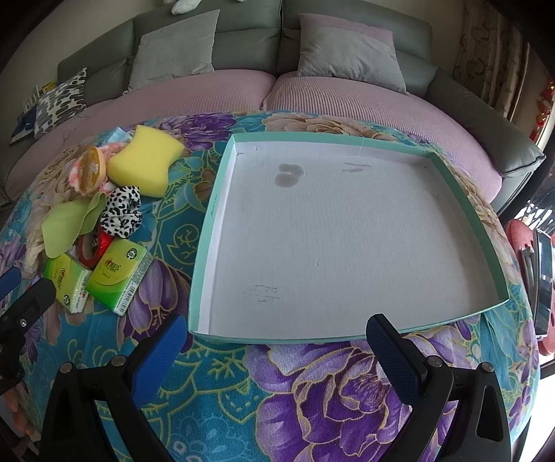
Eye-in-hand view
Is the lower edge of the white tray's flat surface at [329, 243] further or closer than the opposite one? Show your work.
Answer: Normal (right, down, forward): [-0.01, -0.59, -0.81]
Result: closer
